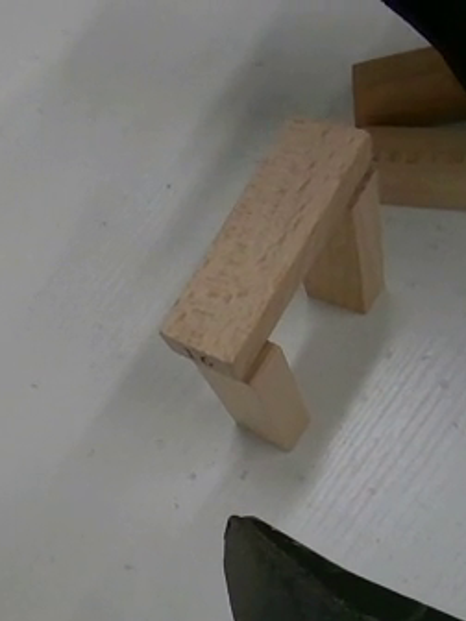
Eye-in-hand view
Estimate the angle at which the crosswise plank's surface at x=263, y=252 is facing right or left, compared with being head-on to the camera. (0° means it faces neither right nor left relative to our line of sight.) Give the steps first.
Normal (right, down, forward): x=-0.21, y=-0.42, z=-0.88
Result: Left by 12 degrees.
